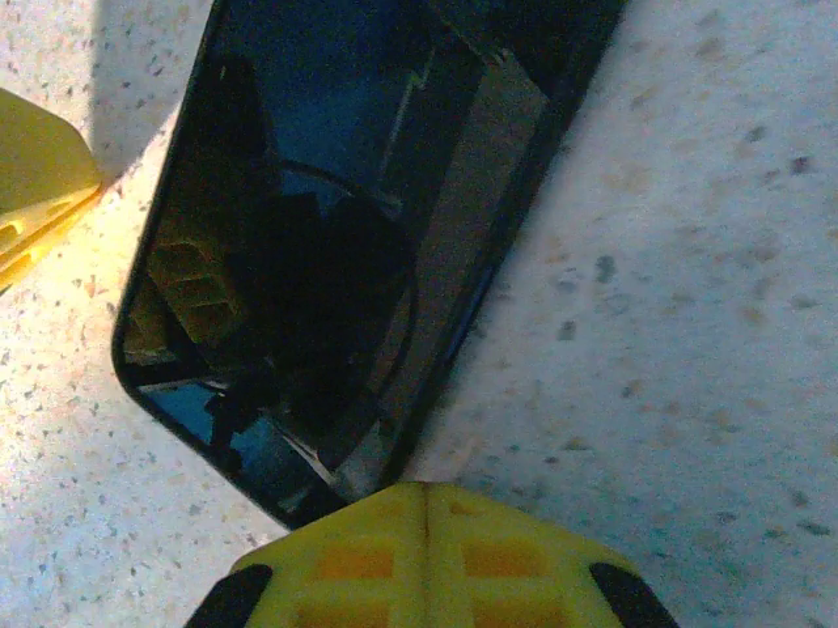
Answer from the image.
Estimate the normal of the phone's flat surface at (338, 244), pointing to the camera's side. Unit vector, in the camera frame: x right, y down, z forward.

[-0.31, 0.09, -0.95]

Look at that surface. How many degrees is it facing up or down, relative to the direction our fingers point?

21 degrees up

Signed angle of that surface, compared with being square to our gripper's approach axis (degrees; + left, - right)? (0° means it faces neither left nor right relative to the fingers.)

19

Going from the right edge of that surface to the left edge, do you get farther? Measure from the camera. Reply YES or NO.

YES

